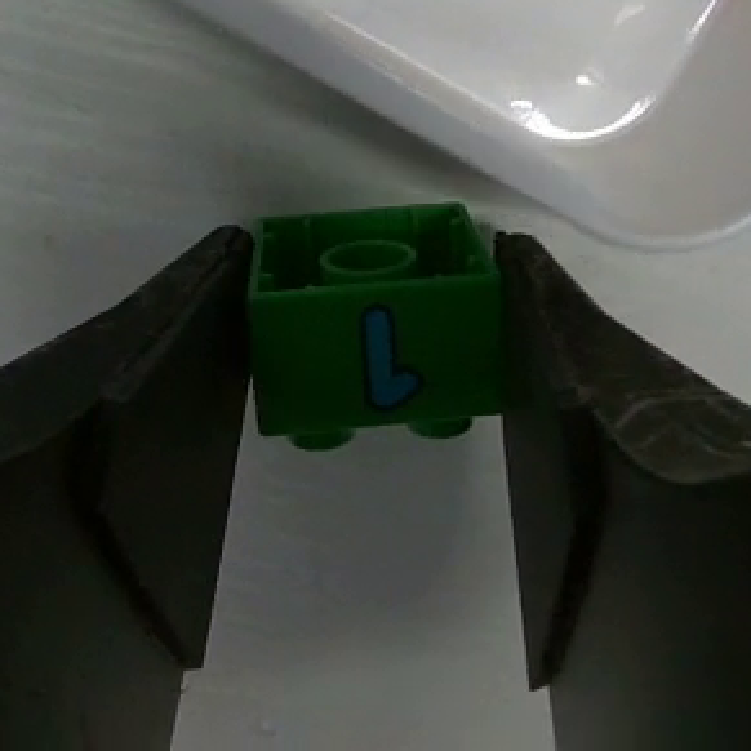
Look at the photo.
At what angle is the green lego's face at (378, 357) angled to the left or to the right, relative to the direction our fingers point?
To the right by 4 deg.
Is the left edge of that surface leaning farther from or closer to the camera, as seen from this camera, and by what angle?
Closer to the camera by 1 deg.
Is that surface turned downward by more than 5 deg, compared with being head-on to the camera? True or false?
True.
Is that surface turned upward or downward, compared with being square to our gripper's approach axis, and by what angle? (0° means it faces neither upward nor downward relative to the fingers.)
Upward by 40 deg.
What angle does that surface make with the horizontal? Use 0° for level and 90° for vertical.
5 deg.
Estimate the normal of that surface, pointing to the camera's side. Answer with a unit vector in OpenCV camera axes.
(0.02, 0.40, -0.92)
